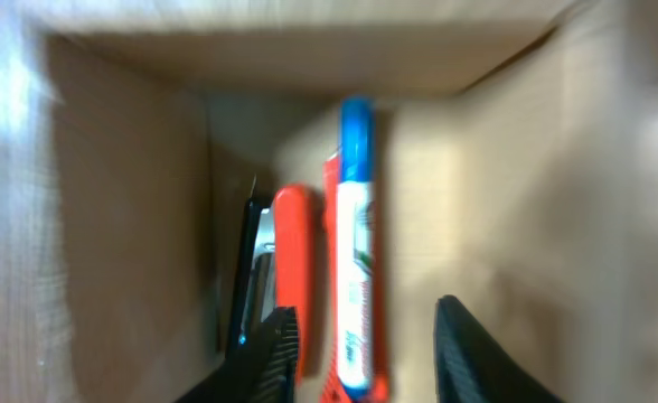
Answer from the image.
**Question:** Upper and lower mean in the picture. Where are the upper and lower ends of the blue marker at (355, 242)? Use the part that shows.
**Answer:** (355, 97) and (354, 400)

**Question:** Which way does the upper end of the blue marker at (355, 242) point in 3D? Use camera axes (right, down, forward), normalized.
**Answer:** (0.00, -1.00, -0.02)

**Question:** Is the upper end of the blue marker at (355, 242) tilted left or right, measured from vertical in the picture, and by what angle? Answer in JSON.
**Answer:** {"direction": "none", "degrees": 0}

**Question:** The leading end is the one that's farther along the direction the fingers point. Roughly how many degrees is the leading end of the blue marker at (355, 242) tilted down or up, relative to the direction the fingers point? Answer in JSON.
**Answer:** {"direction": "up", "degrees": 66}

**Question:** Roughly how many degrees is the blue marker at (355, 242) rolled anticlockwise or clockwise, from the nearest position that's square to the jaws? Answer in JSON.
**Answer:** {"direction": "none", "degrees": 0}

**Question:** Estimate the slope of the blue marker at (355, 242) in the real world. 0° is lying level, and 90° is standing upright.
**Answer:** 5 degrees

